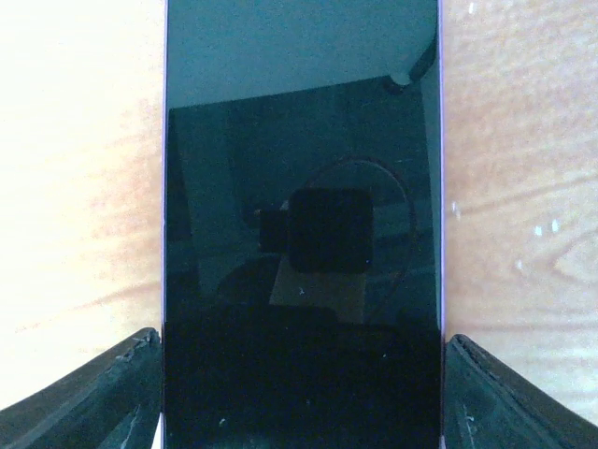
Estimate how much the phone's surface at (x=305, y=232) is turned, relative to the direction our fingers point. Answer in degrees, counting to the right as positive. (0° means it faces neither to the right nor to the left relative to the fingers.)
-2
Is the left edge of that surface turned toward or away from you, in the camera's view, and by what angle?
Away by 2 degrees
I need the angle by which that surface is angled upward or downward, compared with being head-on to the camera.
Up by 1 degree
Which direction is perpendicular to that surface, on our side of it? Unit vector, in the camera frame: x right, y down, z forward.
[-0.06, -0.05, -1.00]
